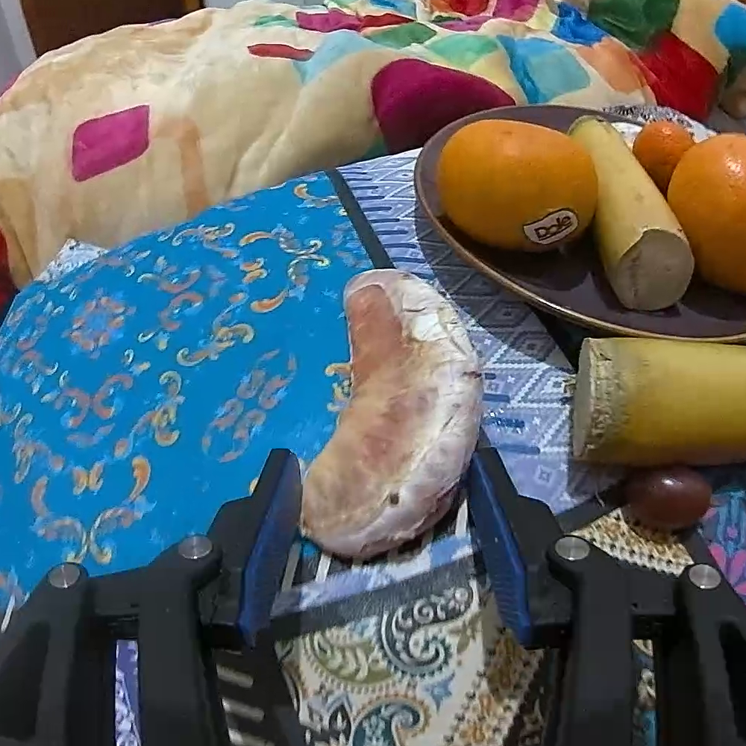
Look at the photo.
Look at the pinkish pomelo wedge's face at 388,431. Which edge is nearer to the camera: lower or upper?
Lower

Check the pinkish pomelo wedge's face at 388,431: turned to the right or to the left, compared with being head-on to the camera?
Left

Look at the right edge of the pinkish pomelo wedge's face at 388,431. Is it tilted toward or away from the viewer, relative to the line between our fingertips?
Toward

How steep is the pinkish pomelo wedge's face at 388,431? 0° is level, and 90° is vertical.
25 degrees

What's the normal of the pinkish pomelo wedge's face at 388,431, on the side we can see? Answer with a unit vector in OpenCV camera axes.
x=-0.49, y=-0.50, z=-0.71

